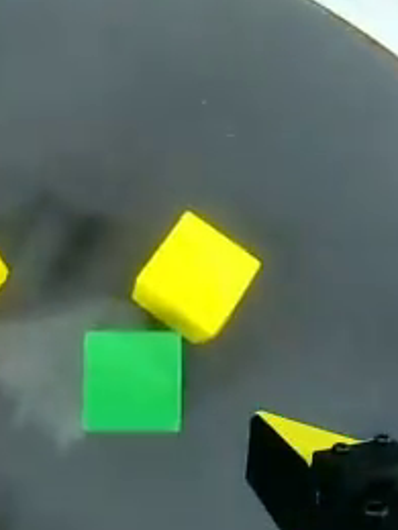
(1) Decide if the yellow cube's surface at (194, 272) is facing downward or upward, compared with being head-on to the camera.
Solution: up
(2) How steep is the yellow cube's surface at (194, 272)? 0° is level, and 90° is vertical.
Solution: 7°
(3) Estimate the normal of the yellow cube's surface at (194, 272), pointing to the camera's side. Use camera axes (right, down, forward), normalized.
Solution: (0.12, -0.18, -0.98)
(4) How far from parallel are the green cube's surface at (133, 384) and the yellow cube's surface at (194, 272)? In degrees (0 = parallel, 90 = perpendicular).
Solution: 6°
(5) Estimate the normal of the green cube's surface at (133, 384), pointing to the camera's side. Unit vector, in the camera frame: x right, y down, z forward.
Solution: (0.19, -0.25, -0.95)
